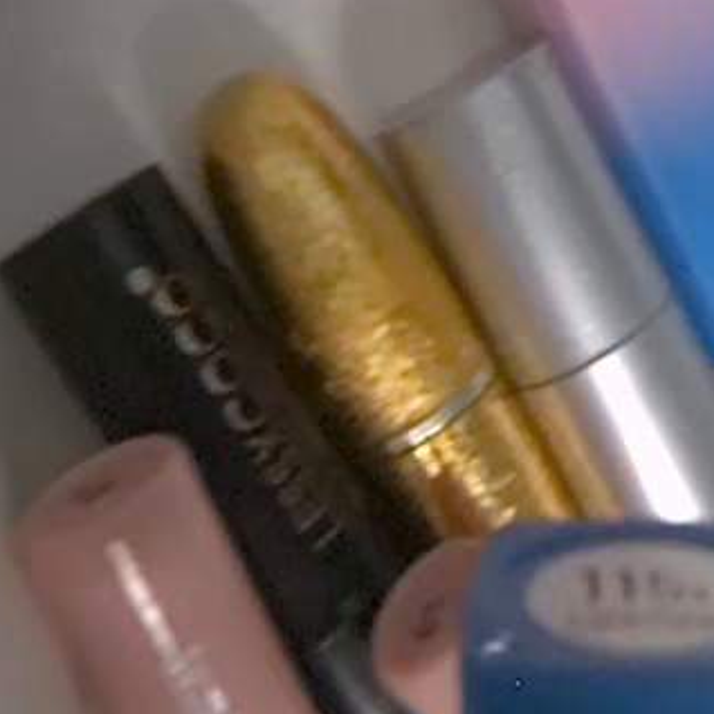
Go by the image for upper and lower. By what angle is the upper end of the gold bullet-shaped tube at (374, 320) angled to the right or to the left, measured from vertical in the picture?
32 degrees left
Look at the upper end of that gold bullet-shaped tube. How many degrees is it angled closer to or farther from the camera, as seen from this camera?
7 degrees closer
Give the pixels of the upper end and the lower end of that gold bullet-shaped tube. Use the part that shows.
(227, 84) and (521, 556)
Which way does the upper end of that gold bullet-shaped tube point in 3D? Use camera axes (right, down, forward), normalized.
x=-0.55, y=-0.82, z=-0.13
